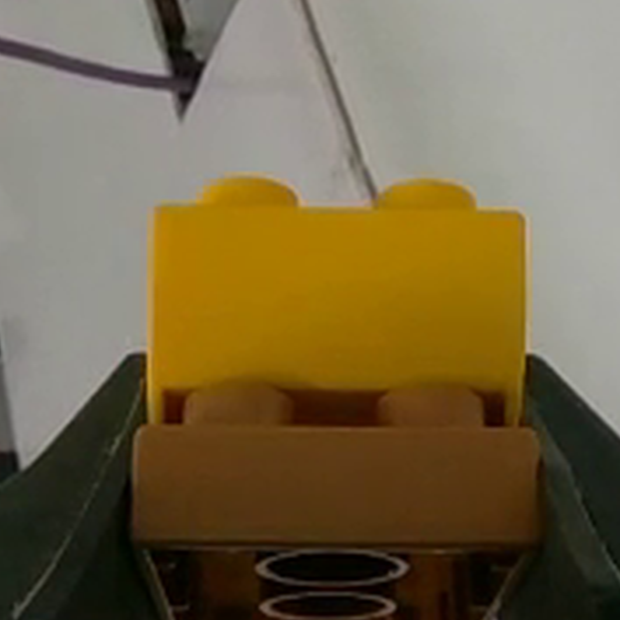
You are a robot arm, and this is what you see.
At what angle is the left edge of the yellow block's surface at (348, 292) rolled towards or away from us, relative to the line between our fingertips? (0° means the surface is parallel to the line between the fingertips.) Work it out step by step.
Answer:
Normal (right, down, forward): (-0.03, -0.04, -1.00)
Line between the fingertips: (1.00, 0.00, -0.03)
Result: 0°
